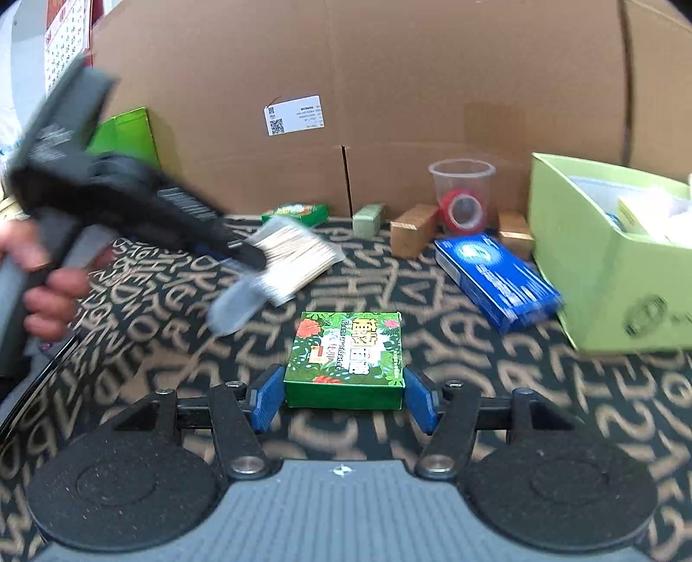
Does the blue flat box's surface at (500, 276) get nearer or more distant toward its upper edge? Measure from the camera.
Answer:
more distant
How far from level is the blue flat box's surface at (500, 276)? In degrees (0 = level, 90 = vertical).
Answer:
2 degrees
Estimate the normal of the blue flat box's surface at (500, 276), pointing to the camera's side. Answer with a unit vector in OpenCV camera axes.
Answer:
(-0.12, -0.83, -0.54)
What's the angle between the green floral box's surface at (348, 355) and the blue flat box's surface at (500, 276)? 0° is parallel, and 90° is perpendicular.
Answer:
7 degrees
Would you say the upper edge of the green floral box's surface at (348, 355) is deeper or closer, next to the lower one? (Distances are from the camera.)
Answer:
deeper
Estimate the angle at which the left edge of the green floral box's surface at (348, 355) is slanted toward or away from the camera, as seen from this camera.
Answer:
away by 4 degrees
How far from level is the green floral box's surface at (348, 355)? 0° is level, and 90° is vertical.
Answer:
7 degrees
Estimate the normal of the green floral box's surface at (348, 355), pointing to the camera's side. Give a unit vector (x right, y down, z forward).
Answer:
(-0.06, -0.78, -0.63)
